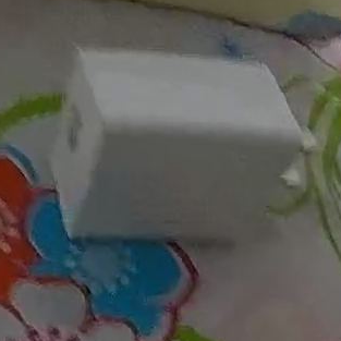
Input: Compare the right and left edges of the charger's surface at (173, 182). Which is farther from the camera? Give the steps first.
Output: Normal (right, down, forward): [0.24, 0.74, -0.63]
Result: Right.
